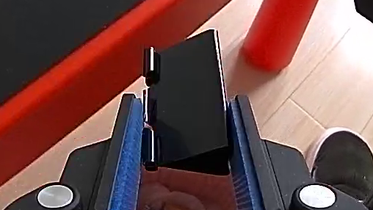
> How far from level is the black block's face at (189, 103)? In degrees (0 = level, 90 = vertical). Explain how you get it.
Normal (right, down, forward): (-0.37, -0.48, -0.80)
Up: (0.13, -0.40, -0.91)
Result: 30°
